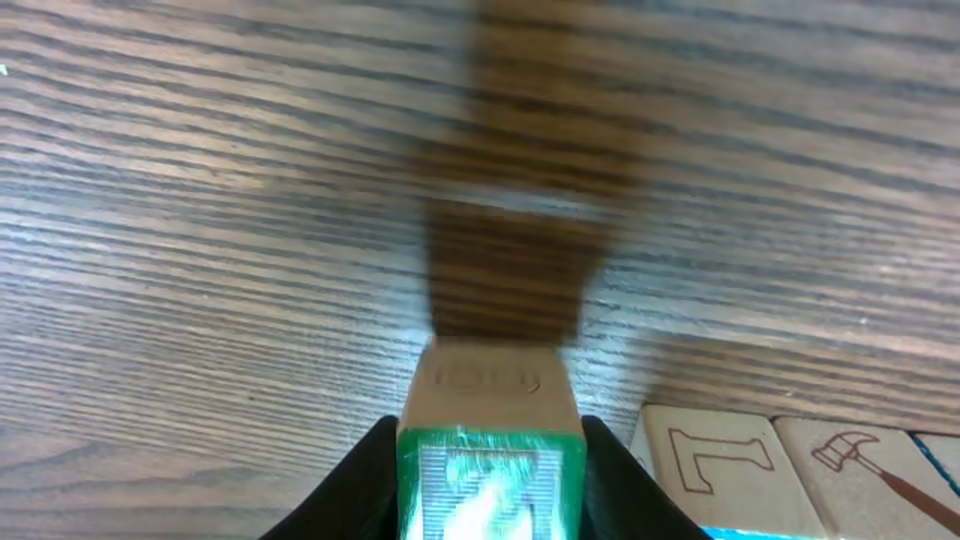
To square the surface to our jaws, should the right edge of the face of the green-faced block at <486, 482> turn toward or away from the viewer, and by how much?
Turn it away from the viewer by 1°.
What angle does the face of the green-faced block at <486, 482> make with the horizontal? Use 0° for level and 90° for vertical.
21°.
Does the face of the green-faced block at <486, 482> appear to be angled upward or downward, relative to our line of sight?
Downward.
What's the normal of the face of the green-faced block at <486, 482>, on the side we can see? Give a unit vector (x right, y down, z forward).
[-0.01, 0.19, -0.98]
